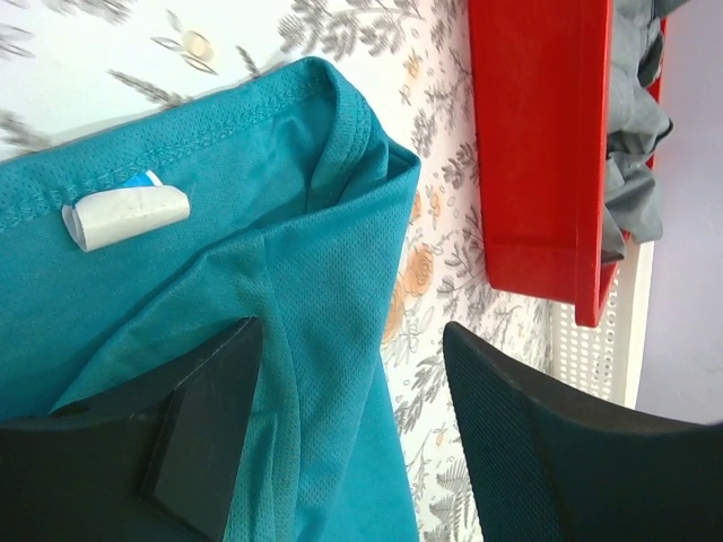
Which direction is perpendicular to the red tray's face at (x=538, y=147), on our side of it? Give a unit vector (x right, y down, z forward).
(-0.71, 0.38, -0.60)

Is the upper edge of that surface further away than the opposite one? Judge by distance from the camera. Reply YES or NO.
NO

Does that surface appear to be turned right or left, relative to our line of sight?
Left.

